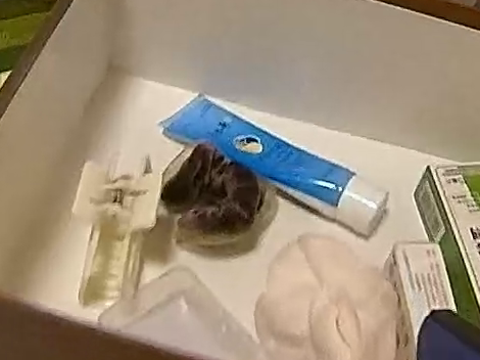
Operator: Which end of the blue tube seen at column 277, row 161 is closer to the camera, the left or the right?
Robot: right
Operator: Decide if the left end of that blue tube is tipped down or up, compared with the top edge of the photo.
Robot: up
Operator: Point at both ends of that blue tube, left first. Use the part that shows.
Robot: column 172, row 104 and column 380, row 218
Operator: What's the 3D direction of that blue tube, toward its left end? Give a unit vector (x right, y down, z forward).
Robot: [-0.78, -0.45, 0.43]
